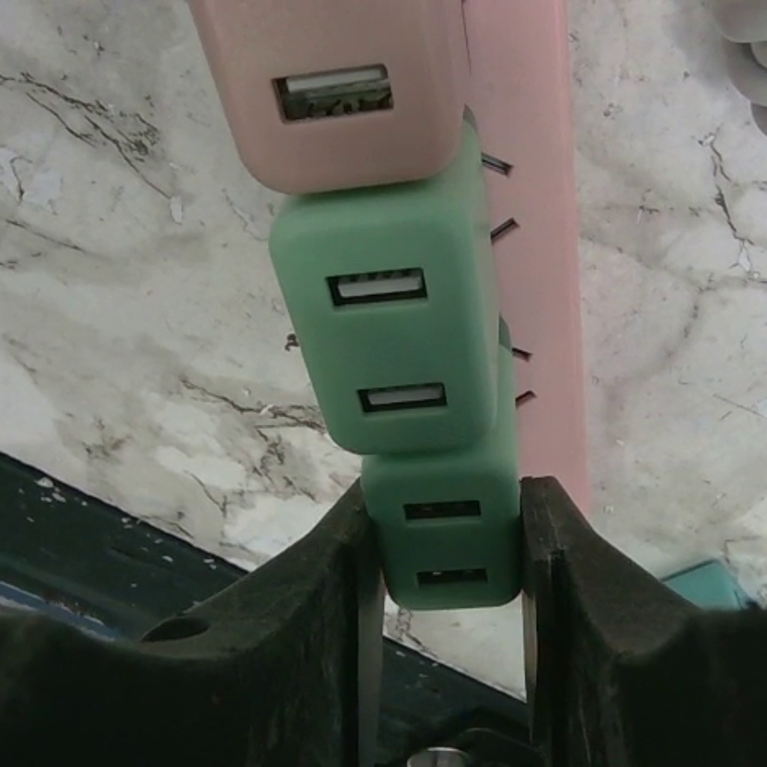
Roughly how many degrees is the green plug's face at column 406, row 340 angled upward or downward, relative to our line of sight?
Down by 34 degrees.
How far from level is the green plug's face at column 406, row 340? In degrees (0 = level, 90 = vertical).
1 degree.
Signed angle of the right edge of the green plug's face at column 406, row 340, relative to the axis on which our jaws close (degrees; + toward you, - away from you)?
0
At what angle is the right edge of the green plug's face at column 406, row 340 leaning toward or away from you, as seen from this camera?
Toward by 6 degrees.
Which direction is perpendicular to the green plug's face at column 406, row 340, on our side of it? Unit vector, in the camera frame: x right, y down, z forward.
(-0.11, 0.61, -0.79)
